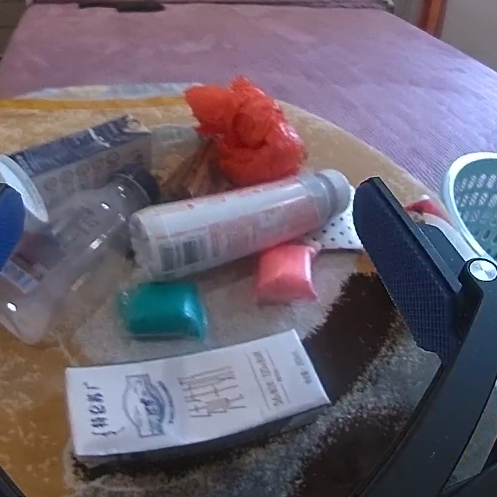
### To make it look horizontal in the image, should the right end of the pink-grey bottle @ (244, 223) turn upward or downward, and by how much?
turn it 17 deg downward

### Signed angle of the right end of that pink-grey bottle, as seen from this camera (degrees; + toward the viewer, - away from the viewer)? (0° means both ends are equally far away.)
-31

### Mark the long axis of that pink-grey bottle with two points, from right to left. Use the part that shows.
(353, 186) and (132, 252)

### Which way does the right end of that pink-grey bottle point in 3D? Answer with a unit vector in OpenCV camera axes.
[0.83, -0.28, 0.47]

